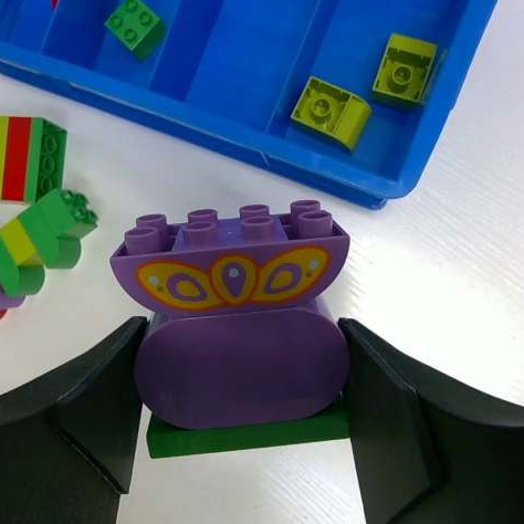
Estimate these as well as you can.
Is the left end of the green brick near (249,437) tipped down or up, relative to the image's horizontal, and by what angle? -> Down by 6 deg.
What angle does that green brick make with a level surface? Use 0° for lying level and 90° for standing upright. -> 9 deg.
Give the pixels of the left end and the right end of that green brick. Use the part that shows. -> (147,446) and (349,427)
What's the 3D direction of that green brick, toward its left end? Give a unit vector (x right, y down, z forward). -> (-0.99, 0.10, -0.02)
